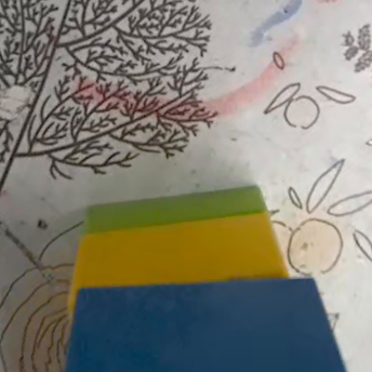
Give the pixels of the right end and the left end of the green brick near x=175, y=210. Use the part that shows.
x=265, y=198 and x=84, y=221
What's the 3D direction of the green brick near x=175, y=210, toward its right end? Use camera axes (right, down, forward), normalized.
x=0.99, y=-0.11, z=0.03
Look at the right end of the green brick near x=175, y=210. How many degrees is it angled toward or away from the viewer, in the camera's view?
Away by 1 degree
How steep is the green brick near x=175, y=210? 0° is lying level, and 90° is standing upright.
1 degree
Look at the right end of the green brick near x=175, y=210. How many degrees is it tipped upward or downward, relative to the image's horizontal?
Up by 7 degrees
